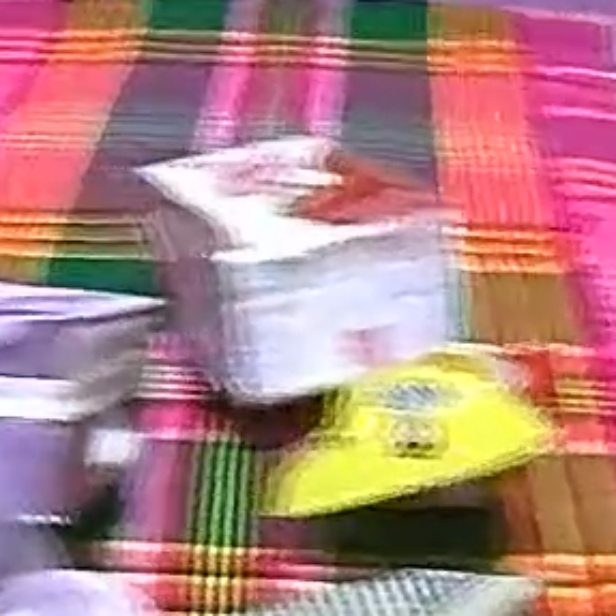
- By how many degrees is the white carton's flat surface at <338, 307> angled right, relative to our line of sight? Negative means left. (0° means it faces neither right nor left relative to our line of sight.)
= 25
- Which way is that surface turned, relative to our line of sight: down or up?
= Down.
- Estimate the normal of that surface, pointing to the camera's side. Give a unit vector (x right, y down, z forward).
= [0.39, 0.21, -0.90]
